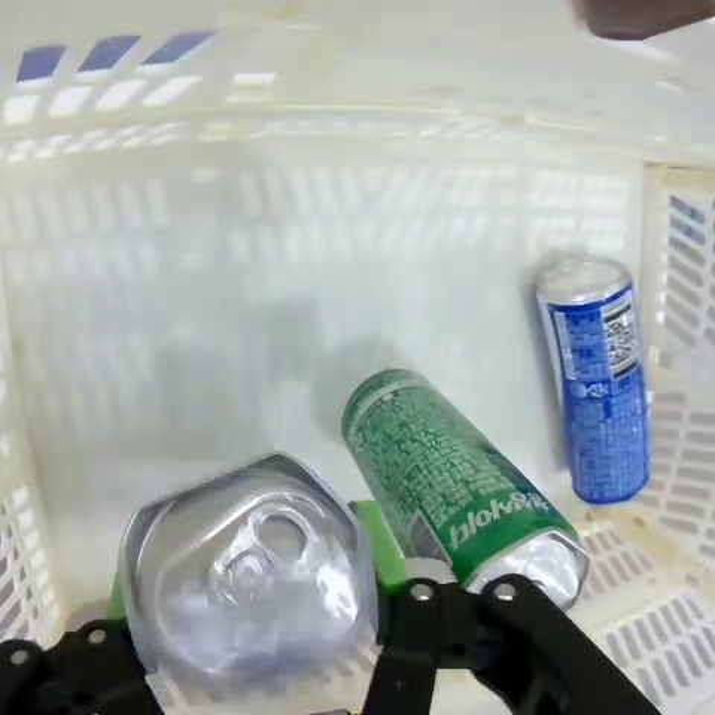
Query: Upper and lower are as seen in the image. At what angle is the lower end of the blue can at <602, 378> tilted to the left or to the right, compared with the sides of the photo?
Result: 6 deg to the right
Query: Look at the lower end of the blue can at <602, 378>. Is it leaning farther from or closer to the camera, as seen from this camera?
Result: Farther from the camera
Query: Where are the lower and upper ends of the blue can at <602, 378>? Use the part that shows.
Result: <610, 504> and <582, 255>
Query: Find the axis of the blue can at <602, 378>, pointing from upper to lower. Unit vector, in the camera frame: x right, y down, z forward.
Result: [0.32, 0.88, 0.37]
